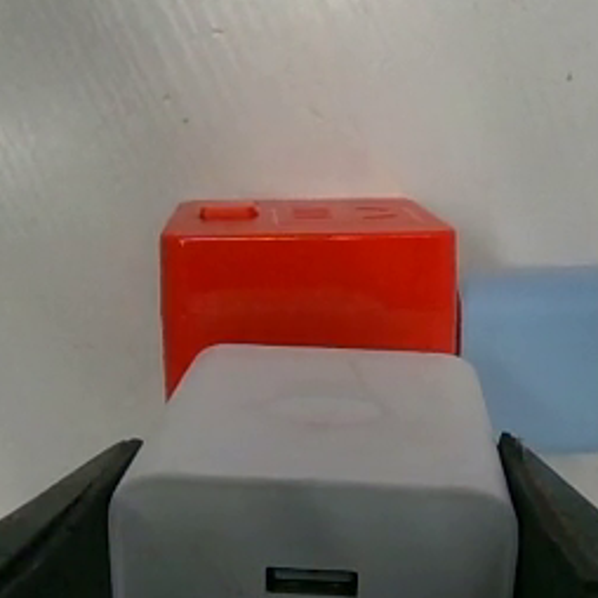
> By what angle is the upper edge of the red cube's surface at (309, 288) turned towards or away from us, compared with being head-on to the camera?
12° towards
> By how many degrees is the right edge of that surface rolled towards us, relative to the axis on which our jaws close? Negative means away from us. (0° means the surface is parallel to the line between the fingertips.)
-5
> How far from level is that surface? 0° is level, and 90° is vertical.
1°
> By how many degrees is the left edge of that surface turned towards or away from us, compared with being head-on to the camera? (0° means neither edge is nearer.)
2° towards
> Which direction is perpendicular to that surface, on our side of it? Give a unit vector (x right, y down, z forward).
(0.02, 0.22, -0.98)
